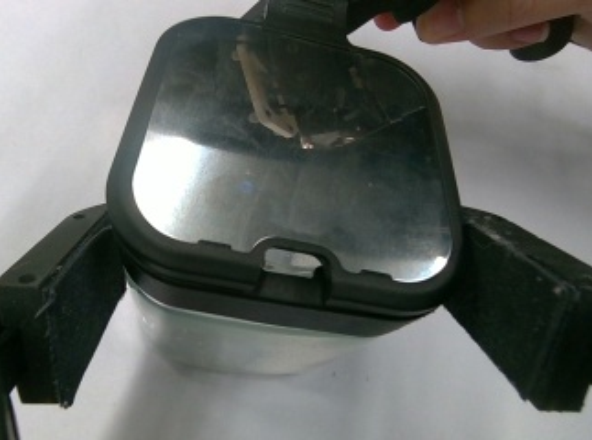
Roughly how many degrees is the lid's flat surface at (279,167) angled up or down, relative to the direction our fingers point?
45° up
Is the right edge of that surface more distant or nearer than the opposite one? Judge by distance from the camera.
more distant
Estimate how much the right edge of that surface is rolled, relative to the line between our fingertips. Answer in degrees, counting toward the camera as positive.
-8
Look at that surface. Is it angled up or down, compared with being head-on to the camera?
up
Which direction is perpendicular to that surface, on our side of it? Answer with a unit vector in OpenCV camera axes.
(0.27, -0.46, -0.85)
